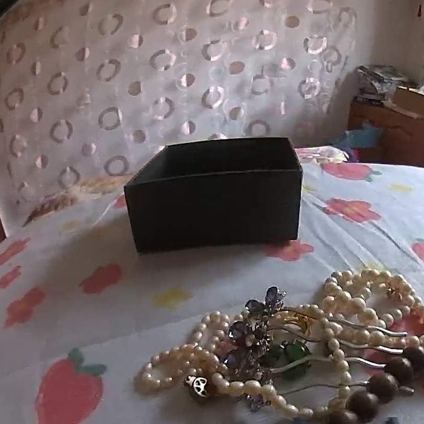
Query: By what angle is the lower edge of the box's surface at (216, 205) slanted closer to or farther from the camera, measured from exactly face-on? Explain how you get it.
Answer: Normal (right, down, forward): x=-0.10, y=0.43, z=-0.89
Result: 25° farther.
